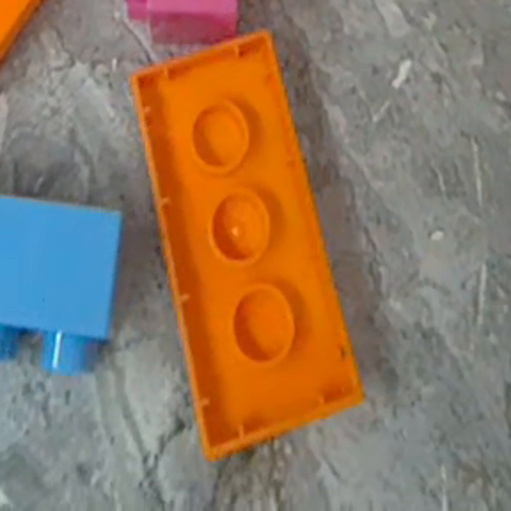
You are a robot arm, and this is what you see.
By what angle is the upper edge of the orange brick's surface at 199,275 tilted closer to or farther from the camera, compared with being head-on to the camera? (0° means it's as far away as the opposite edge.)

5 deg farther

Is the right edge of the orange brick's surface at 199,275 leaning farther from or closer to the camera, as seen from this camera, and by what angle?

1 deg farther

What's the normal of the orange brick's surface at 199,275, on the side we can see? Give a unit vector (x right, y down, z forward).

(0.06, -0.09, -0.99)

